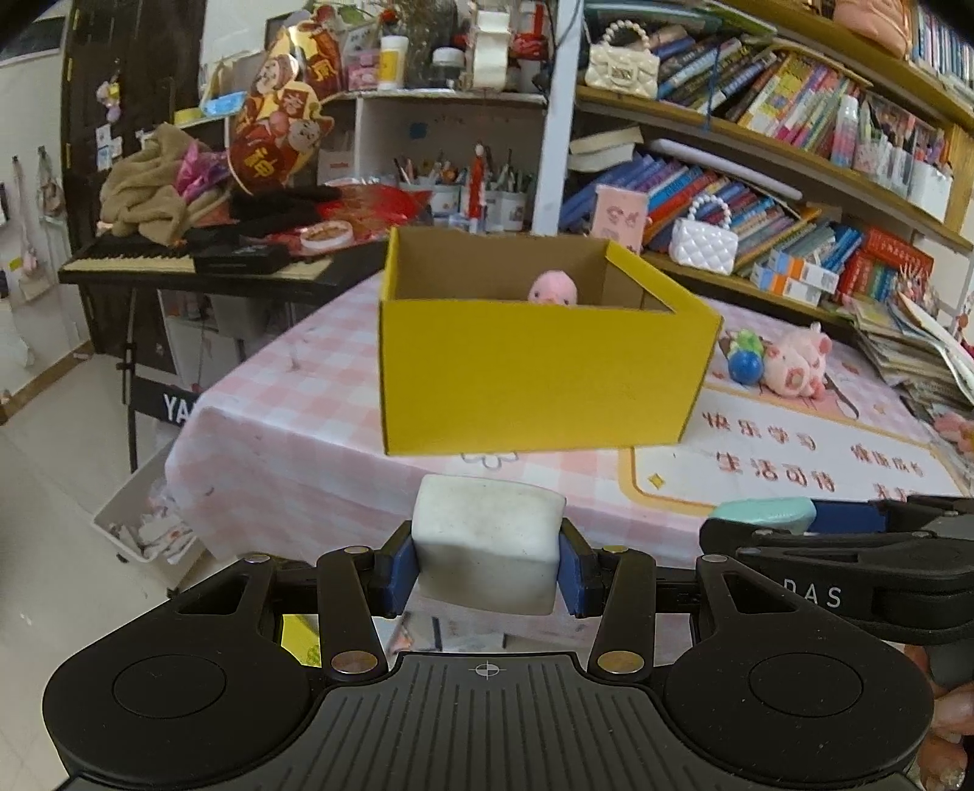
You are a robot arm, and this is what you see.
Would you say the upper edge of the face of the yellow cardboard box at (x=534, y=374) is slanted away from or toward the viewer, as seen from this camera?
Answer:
Toward the viewer.
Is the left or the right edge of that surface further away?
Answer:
The right edge.
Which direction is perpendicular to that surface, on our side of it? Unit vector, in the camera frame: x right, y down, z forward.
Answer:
[0.15, 0.56, -0.81]
